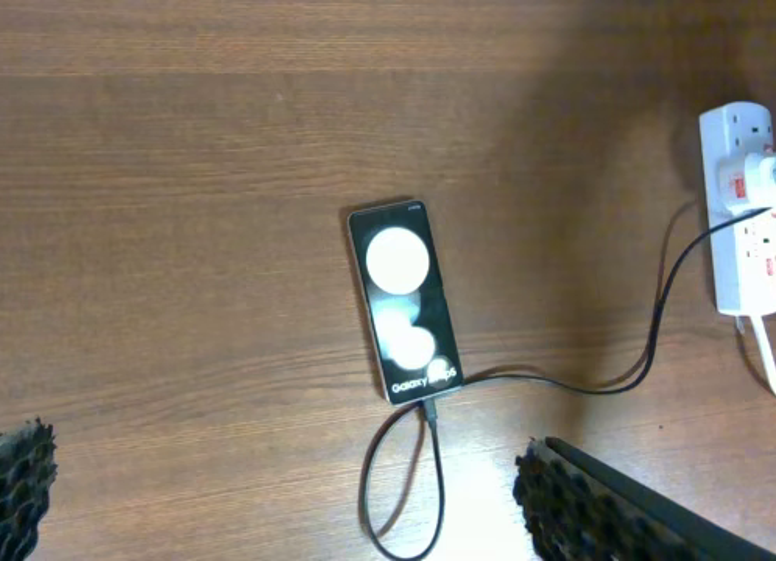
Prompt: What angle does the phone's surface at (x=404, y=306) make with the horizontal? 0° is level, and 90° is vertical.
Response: 0°

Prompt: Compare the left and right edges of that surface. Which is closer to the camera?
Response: the left edge

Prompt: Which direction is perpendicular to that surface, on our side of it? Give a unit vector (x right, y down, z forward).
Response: (0.37, -0.05, -0.93)

